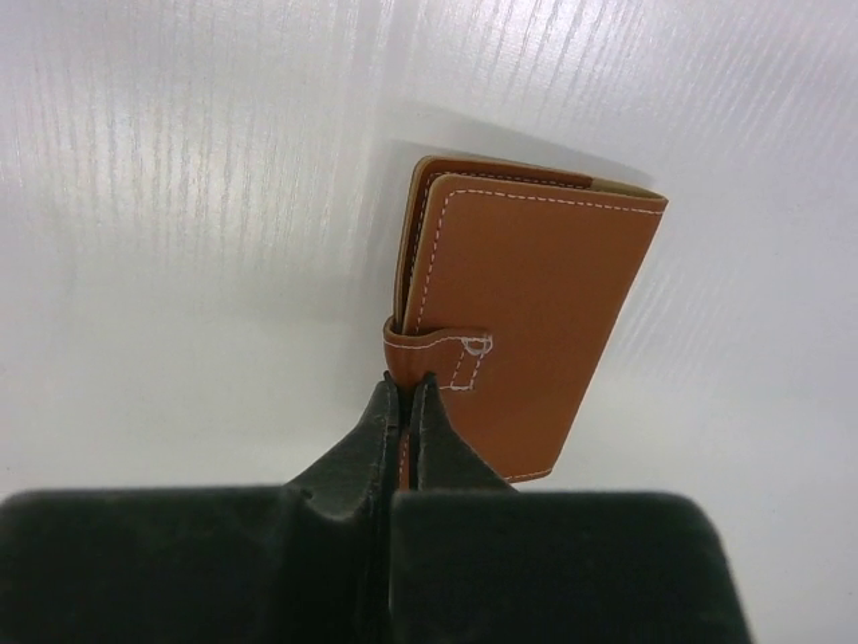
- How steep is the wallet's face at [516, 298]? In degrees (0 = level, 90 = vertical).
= 13°
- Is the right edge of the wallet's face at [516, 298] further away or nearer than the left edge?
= further away
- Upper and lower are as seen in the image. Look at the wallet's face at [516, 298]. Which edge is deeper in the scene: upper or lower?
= lower
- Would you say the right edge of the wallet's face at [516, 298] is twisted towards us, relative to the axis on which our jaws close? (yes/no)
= no
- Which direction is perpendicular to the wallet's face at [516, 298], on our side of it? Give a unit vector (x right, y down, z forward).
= x=0.30, y=0.47, z=-0.83
